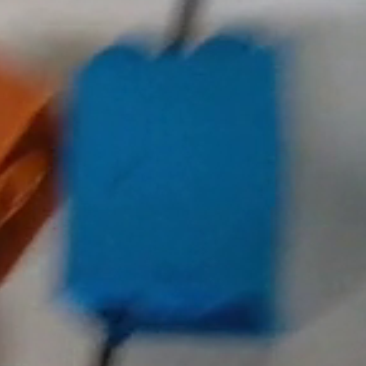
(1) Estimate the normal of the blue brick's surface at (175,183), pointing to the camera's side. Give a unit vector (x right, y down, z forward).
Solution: [-0.14, -0.34, -0.93]
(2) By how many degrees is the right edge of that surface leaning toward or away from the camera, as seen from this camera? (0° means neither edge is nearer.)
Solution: toward by 9°
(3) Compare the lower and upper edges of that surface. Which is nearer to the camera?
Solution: lower
